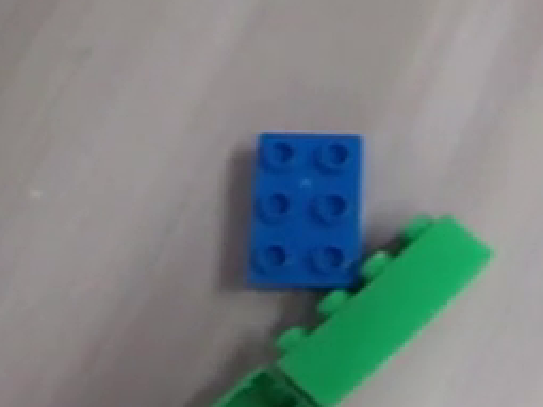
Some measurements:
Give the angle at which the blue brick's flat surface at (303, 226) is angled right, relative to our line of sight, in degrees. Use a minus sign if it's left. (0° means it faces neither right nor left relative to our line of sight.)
-3
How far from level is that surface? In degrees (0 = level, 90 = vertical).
1 degree
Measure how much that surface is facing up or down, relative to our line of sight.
11 degrees up
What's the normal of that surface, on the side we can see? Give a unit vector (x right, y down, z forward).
x=-0.09, y=-0.22, z=-0.97
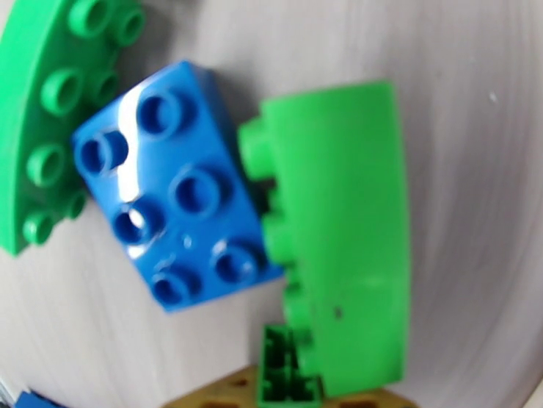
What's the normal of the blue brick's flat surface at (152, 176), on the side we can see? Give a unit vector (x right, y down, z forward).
x=-0.04, y=0.31, z=-0.95
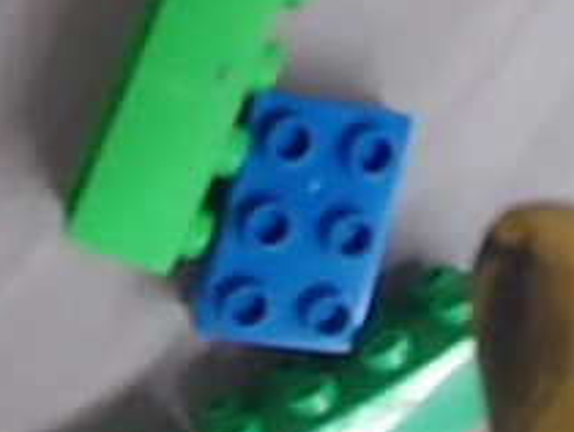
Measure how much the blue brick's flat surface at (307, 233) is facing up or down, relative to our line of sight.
14 degrees down
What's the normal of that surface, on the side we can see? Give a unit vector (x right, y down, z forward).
x=0.21, y=0.23, z=-0.95
